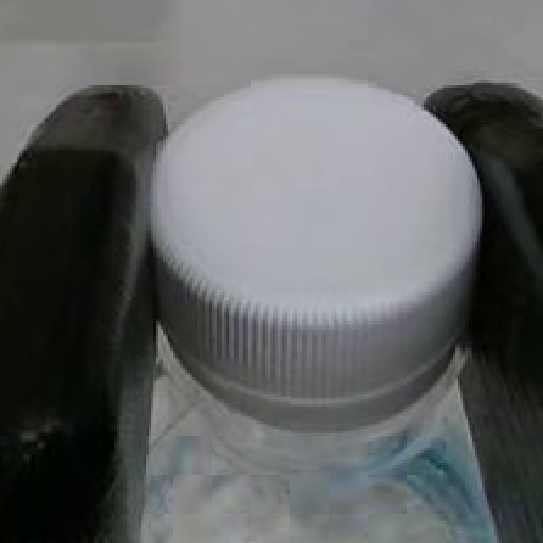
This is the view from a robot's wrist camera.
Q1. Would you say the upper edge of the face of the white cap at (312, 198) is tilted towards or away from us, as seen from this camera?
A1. away from us

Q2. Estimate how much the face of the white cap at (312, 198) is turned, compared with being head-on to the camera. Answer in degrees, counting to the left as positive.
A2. -1

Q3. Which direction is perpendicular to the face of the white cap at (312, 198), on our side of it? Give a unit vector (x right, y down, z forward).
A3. (-0.01, -0.62, -0.78)

